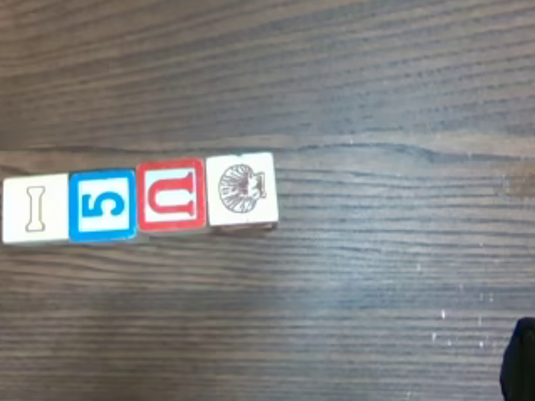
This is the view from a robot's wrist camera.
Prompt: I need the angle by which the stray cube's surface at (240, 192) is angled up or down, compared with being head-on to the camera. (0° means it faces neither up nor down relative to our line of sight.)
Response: 8 deg up

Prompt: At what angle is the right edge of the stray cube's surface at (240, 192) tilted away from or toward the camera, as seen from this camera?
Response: 3 deg toward

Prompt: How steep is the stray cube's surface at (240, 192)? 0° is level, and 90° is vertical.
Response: 1 deg

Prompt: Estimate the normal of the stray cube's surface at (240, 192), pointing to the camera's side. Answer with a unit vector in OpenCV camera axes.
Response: (0.00, -0.12, -0.99)

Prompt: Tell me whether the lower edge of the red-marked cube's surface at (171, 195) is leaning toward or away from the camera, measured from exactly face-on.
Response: toward

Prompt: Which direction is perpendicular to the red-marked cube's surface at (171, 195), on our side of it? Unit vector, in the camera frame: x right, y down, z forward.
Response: (-0.02, -0.14, -0.99)

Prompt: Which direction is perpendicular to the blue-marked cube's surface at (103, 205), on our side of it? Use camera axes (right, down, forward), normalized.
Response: (-0.01, -0.14, -0.99)

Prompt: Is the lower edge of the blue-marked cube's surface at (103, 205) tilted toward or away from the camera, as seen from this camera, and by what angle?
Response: 8 deg toward

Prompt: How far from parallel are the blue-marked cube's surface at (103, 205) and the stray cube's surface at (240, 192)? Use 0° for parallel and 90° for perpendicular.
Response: 1 deg

